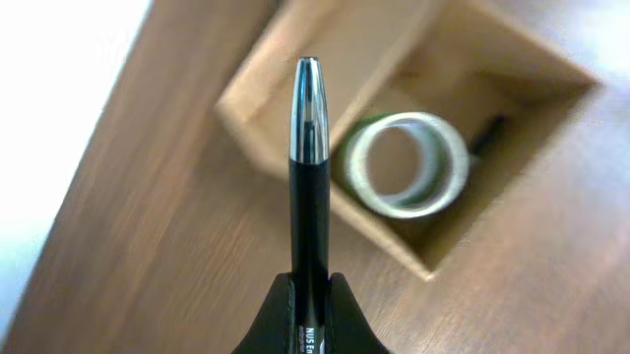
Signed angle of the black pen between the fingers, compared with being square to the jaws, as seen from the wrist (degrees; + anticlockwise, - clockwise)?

0

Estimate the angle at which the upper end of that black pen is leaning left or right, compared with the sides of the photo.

0 degrees.

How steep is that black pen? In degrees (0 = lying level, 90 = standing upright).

14 degrees.

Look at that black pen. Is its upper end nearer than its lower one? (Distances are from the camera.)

Yep.

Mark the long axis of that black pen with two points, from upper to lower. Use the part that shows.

[309, 57] and [310, 353]

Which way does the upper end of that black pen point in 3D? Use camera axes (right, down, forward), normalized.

x=0.00, y=-0.95, z=-0.30

